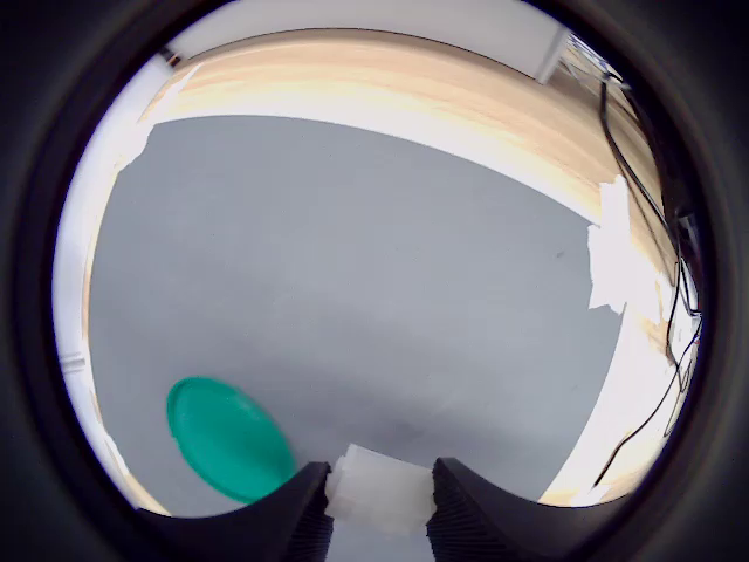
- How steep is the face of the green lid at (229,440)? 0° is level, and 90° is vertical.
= 1 deg
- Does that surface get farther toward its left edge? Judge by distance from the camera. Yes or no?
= Yes
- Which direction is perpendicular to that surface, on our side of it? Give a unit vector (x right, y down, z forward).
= x=-0.08, y=-0.04, z=-1.00
